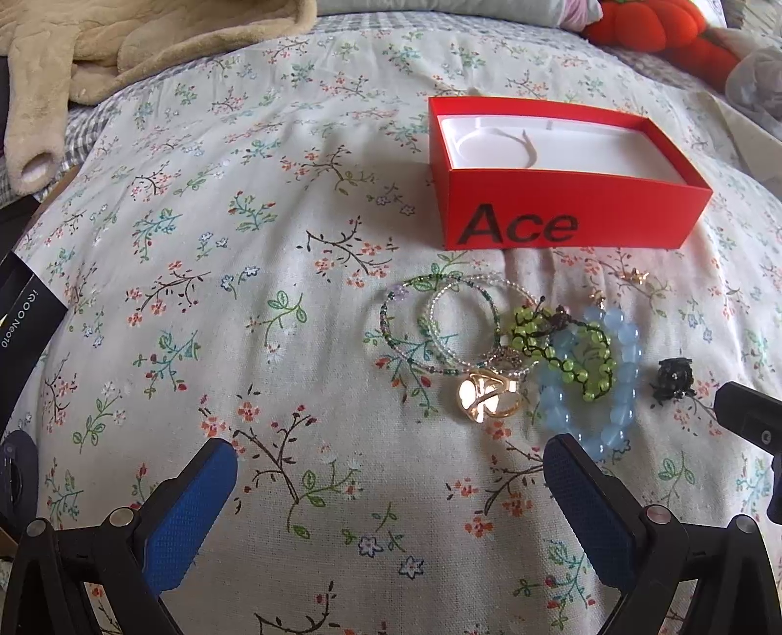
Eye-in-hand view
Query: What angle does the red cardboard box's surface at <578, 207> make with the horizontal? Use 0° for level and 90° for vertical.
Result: 88 deg
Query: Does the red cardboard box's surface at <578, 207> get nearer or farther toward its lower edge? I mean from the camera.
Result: farther
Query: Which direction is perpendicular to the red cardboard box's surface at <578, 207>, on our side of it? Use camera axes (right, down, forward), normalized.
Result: (0.02, 0.85, -0.52)
